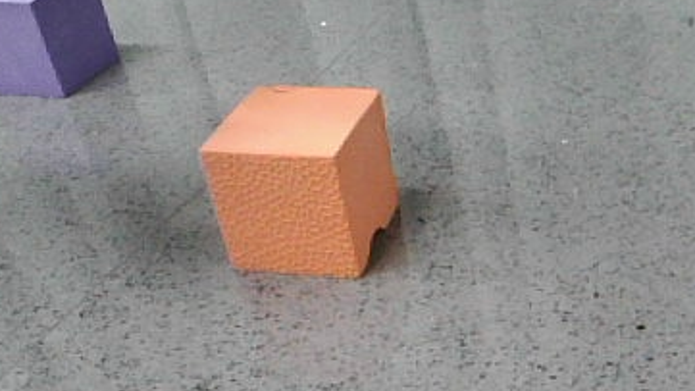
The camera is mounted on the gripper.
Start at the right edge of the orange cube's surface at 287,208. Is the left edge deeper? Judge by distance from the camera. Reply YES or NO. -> YES
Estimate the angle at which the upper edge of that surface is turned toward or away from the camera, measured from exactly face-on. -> 36° toward
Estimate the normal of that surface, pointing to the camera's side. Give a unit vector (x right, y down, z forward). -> [-0.33, 0.53, -0.78]
